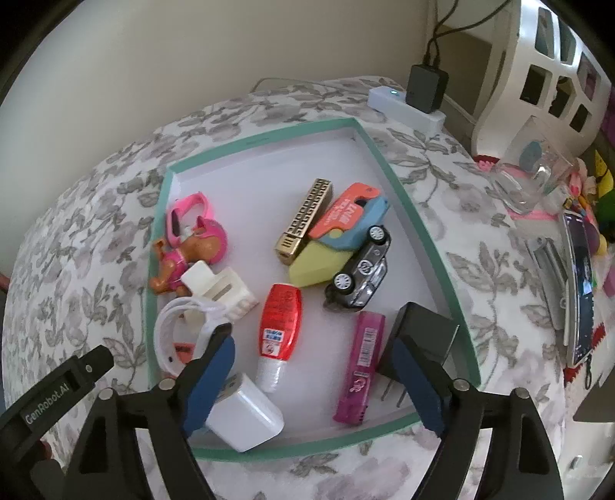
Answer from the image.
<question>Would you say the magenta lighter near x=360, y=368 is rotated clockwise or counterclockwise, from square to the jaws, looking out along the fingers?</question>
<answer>Clockwise</answer>
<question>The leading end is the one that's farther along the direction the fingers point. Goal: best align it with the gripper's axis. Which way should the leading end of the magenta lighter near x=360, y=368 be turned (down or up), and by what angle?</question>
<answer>Turn it 55° down</answer>
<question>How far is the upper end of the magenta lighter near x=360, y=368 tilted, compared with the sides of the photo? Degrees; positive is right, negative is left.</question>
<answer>14</answer>
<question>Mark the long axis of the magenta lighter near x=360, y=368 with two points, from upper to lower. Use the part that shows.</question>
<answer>x=373, y=312 and x=346, y=423</answer>
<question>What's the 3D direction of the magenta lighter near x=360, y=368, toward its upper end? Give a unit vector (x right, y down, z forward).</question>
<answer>(0.26, -0.87, 0.42)</answer>
